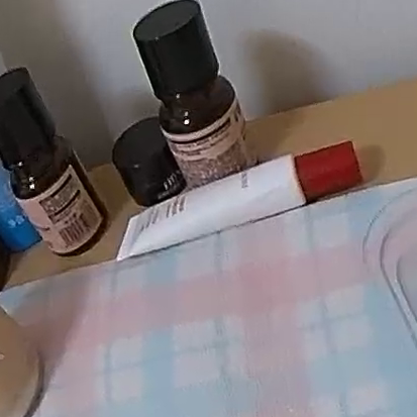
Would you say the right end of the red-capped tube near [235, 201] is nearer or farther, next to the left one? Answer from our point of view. nearer
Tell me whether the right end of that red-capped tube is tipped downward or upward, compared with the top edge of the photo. upward
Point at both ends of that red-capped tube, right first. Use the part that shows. [360, 161] and [113, 243]
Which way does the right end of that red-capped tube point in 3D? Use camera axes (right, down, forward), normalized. (0.91, -0.29, -0.29)
